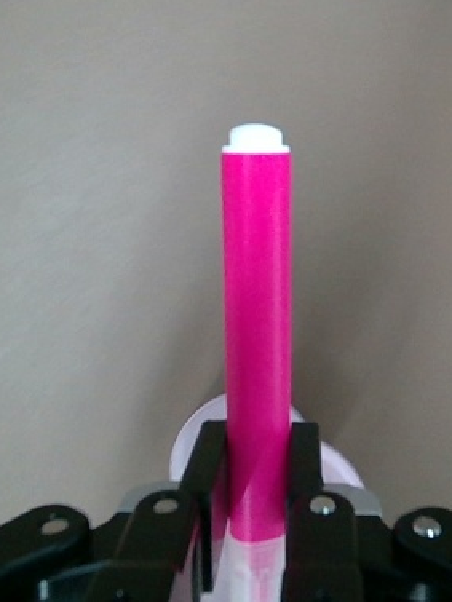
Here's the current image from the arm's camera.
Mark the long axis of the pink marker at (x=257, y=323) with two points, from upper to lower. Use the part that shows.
(x=254, y=123) and (x=261, y=542)
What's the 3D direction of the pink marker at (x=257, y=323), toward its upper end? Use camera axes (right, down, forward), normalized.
x=-0.03, y=-0.95, z=-0.31
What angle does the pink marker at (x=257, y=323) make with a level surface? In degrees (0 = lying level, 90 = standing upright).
13 deg
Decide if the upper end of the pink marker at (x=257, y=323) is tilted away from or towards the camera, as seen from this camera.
towards
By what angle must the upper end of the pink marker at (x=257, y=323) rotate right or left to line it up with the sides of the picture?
turn it 1 deg right
